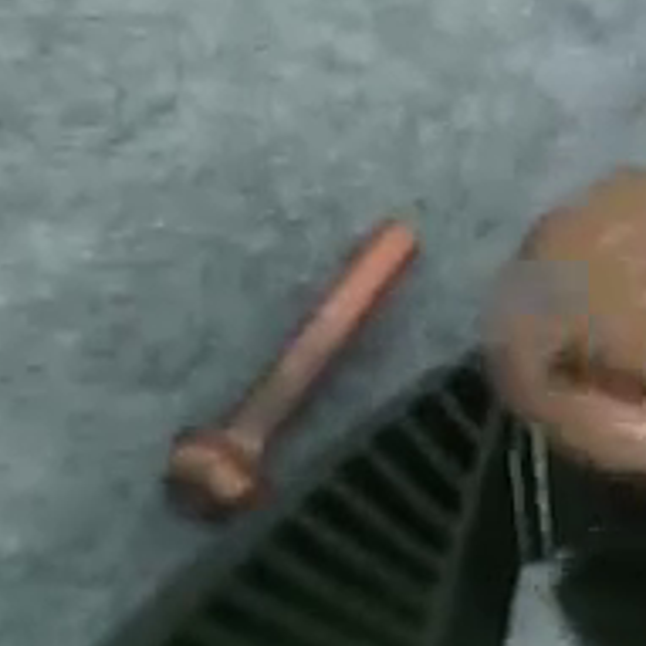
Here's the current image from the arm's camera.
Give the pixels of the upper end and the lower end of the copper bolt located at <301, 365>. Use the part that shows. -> <407, 228> and <188, 510>
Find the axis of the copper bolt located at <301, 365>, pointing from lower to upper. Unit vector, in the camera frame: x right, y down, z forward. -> (0.51, -0.66, 0.55)
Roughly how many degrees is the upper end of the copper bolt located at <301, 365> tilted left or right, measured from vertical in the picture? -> right by 38 degrees
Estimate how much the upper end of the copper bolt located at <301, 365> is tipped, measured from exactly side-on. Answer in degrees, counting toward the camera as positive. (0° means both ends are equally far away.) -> -32
